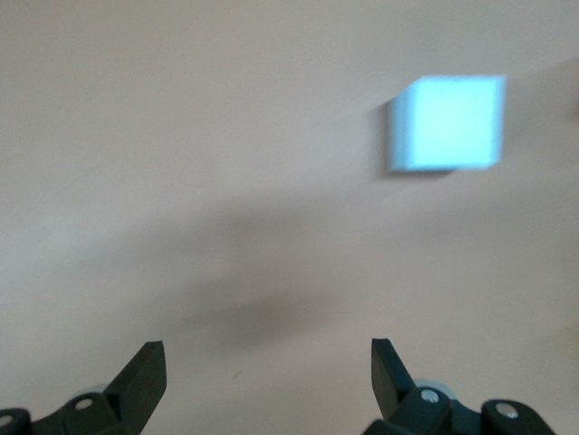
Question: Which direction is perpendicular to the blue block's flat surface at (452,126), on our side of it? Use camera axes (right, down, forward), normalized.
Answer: x=-0.04, y=0.10, z=-0.99

